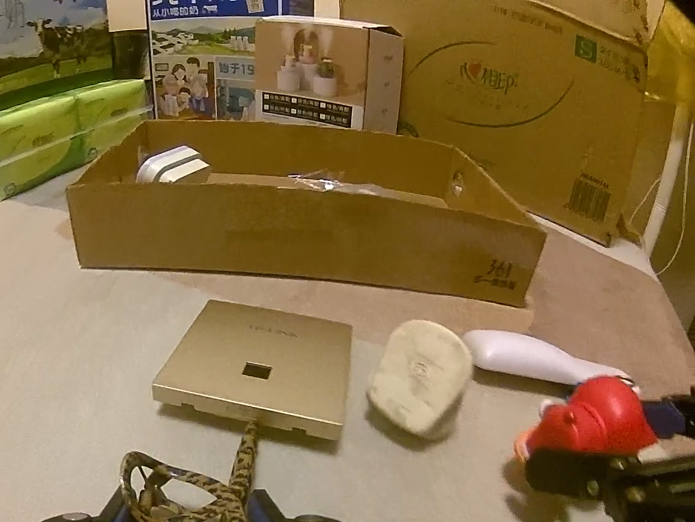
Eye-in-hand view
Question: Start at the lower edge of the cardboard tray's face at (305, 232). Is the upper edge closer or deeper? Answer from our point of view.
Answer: Closer

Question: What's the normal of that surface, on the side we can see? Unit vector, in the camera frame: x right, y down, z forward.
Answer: [0.12, 0.50, -0.86]

